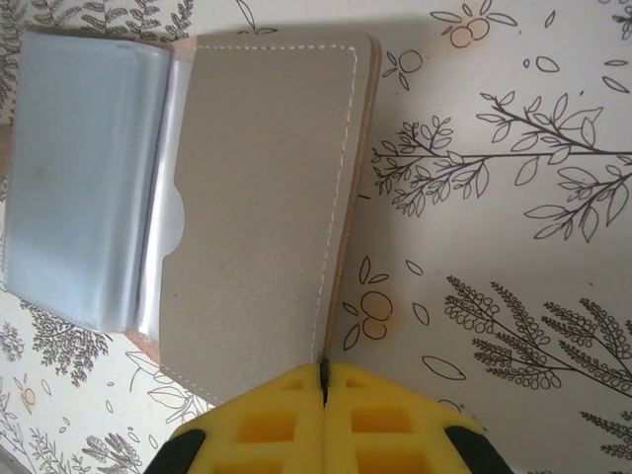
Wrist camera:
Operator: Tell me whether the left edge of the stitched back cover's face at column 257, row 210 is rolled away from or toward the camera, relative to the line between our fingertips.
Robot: Away.
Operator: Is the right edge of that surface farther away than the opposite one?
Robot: No.
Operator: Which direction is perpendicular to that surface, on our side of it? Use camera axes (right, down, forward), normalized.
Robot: (-0.50, 0.06, -0.87)
